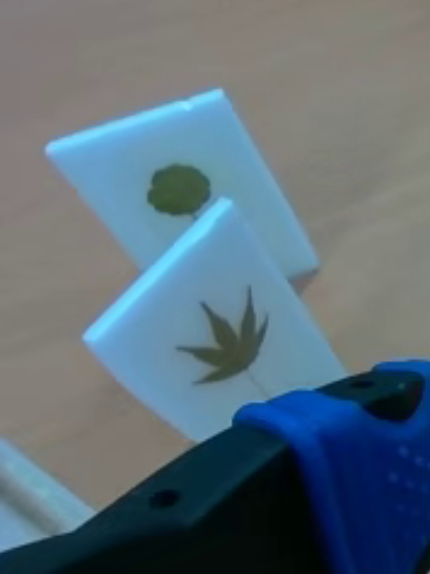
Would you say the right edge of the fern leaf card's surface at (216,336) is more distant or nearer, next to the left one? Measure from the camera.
more distant
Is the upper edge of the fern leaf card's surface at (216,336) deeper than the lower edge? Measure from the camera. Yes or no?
no
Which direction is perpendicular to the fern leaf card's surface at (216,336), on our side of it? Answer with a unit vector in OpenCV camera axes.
[0.66, 0.21, -0.72]
